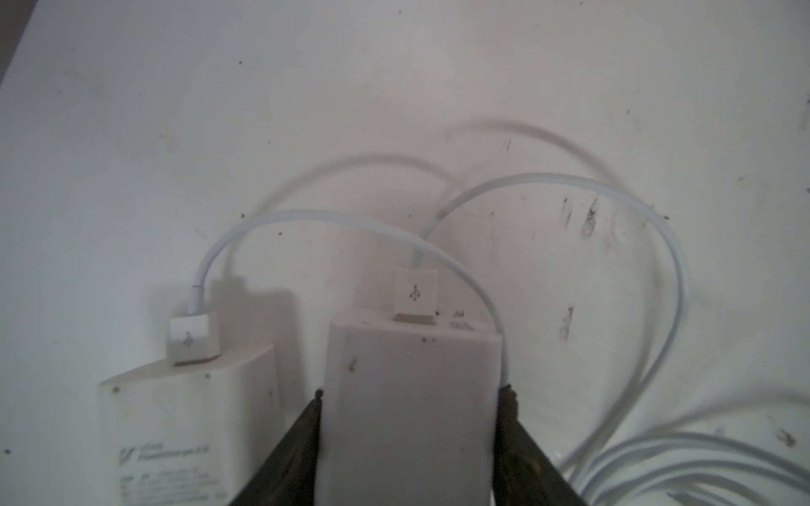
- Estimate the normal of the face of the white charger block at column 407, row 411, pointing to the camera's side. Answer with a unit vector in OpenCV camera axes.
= (-0.01, -0.02, -1.00)
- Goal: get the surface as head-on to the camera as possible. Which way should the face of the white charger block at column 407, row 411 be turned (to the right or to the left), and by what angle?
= 0°.
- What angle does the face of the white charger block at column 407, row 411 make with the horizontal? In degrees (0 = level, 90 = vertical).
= 2°.
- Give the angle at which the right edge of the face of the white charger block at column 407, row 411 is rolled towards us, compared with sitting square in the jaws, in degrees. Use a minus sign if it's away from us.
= 1
